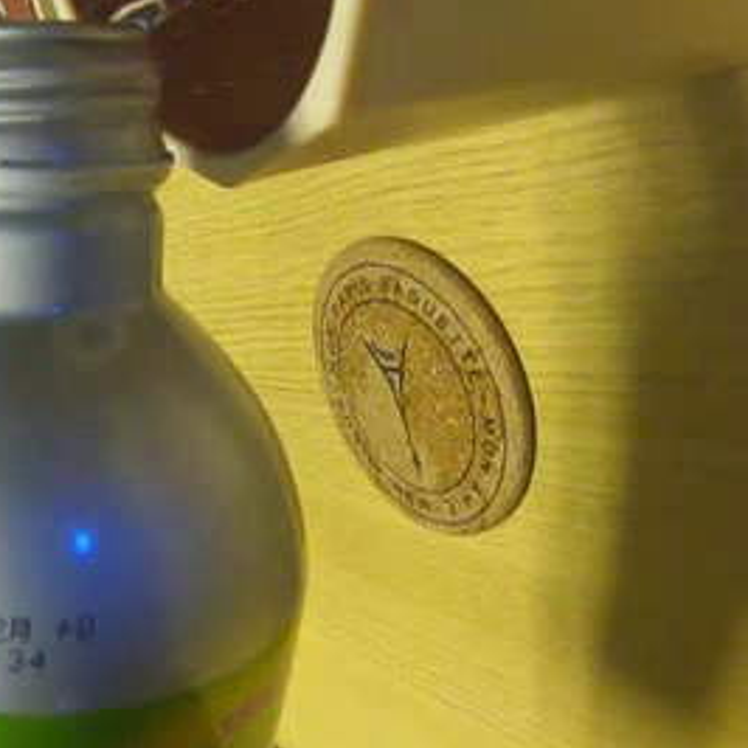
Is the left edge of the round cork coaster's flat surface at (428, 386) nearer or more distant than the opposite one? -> More distant.
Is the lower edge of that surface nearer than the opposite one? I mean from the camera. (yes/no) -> No.
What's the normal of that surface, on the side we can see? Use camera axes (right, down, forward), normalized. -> x=-0.79, y=0.32, z=-0.53
